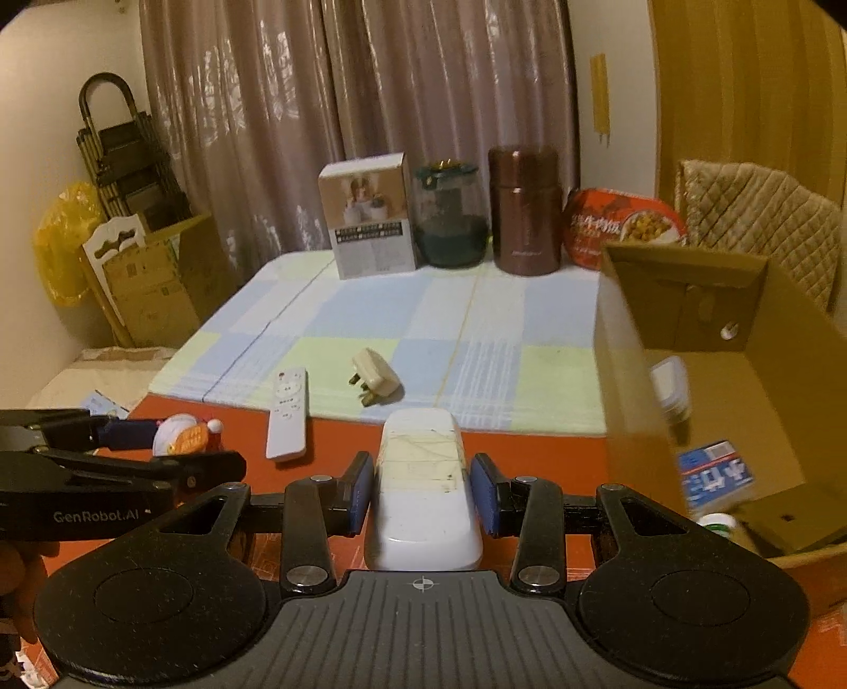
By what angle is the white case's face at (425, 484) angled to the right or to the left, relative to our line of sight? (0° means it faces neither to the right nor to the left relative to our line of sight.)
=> 1° to the left
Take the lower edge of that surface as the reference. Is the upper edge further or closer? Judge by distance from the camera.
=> Further
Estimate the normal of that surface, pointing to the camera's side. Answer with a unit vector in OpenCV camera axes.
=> x=-0.01, y=-0.90, z=-0.44
